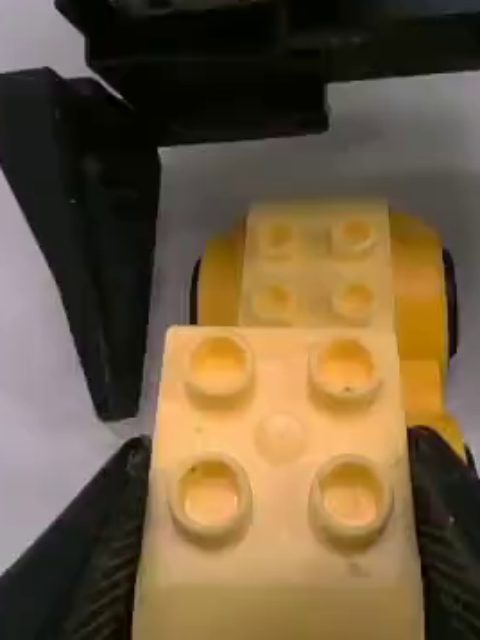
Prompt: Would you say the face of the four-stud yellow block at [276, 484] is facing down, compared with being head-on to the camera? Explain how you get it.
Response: Normal (right, down, forward): x=-0.10, y=-0.47, z=-0.88
Result: nope

